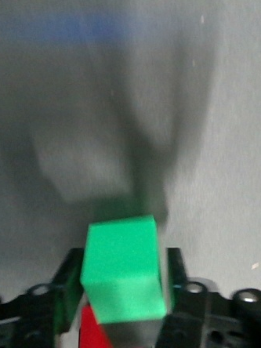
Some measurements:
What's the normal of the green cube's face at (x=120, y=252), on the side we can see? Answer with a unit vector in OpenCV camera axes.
[-0.16, -0.78, -0.60]
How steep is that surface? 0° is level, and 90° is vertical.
89 degrees
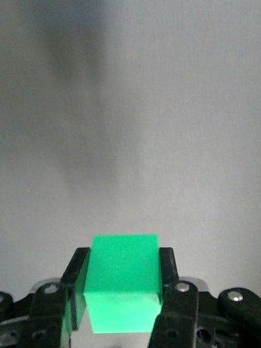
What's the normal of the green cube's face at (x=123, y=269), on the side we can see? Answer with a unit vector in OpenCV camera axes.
[-0.02, -0.81, -0.59]
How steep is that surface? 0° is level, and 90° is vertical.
86 degrees
